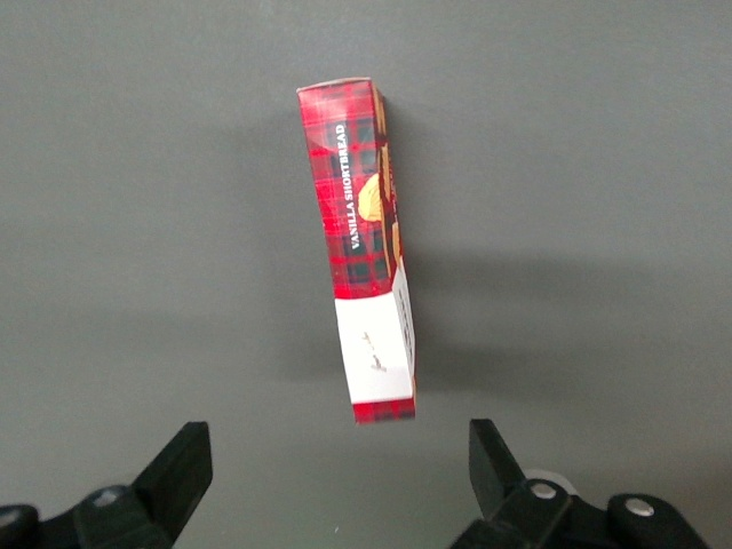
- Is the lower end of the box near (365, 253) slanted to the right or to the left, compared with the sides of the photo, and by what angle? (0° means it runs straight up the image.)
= Right by 8°
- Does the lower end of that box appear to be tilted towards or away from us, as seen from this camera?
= Away
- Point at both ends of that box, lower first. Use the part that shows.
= (388, 420) and (341, 79)
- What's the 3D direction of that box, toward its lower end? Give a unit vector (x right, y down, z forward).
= [0.13, 0.96, 0.26]
